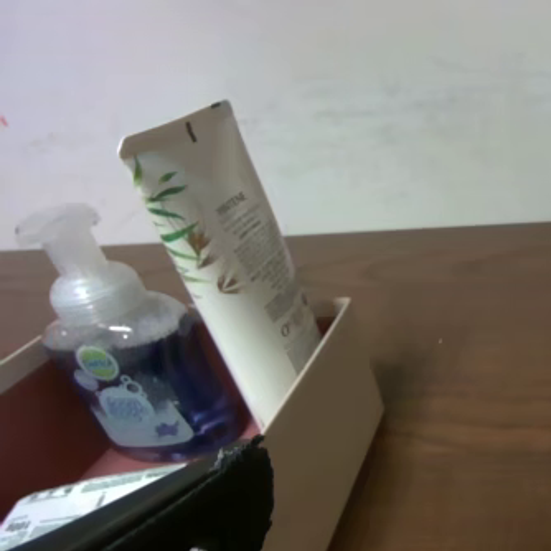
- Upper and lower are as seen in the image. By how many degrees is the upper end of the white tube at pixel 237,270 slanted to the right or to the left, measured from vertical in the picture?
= 21 degrees to the left
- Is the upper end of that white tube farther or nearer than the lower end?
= nearer
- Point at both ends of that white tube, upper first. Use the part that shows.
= 175,108 and 294,415
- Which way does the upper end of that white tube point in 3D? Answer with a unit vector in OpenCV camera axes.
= (-0.31, -0.93, -0.20)
